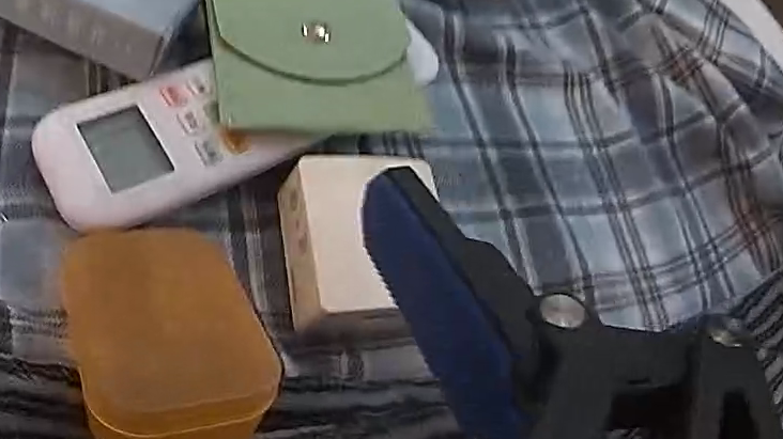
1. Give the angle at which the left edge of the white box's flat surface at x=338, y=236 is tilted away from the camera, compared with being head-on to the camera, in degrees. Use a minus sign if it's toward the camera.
-25
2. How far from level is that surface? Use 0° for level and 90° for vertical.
2°
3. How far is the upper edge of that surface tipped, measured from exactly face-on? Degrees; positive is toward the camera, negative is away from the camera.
-27
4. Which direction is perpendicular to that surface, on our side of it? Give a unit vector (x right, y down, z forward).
[0.44, -0.44, -0.78]
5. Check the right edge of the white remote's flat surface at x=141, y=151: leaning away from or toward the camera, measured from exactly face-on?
away from the camera
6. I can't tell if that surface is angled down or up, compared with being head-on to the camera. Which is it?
up
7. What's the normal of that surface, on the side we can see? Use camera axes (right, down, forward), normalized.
[0.44, -0.42, -0.80]
